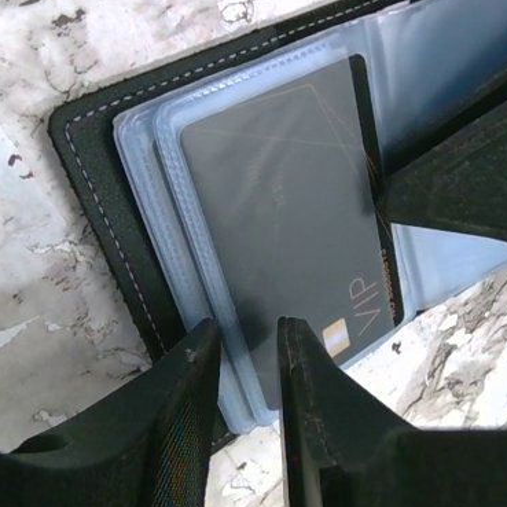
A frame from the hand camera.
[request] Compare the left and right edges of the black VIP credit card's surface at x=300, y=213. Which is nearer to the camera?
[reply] The left edge.
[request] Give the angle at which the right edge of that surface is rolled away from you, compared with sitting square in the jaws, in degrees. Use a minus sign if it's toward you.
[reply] 32
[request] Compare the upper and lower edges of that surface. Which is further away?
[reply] The lower edge.
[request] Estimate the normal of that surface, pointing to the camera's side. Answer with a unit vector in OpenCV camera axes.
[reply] [0.50, 0.27, -0.82]
